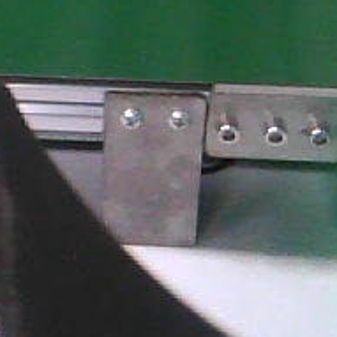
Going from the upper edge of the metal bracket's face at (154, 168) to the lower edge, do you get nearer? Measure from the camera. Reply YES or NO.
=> NO
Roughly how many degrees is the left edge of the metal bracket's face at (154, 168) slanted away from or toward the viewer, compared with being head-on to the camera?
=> 5 deg toward.
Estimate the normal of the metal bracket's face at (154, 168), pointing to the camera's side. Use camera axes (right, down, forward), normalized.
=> x=0.08, y=0.68, z=-0.73
